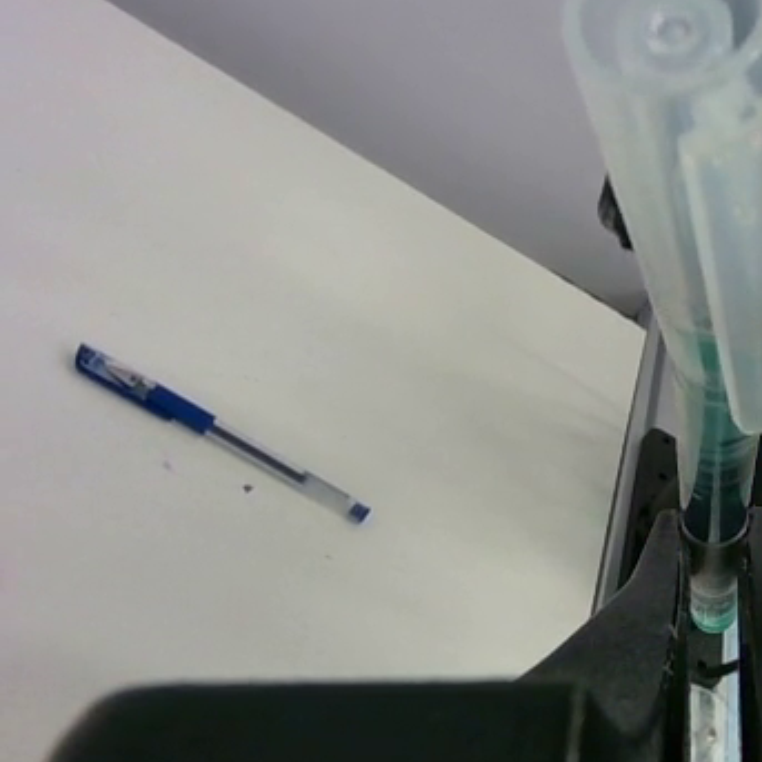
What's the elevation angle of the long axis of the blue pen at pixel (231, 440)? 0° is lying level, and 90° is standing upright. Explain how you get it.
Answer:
Ends: right (367, 516); left (74, 353)
Axis, left to right (right, down, forward): (0.84, 0.55, 0.01)
Up: (0.36, -0.67, -0.65)
Result: 4 deg
